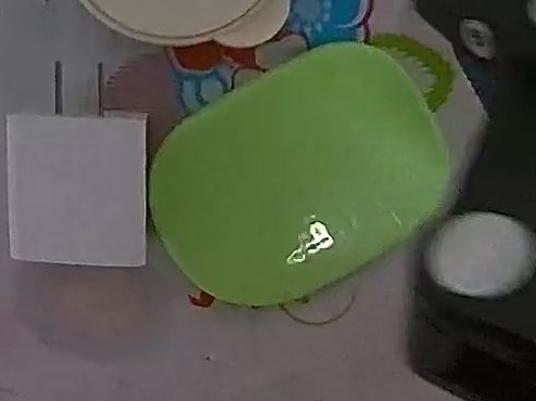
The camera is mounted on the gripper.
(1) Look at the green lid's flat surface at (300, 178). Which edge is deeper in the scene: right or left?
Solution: Right.
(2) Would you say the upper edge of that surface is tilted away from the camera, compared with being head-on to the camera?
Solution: No.
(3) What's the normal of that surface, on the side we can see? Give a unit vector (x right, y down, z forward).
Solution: x=0.16, y=0.23, z=-0.96
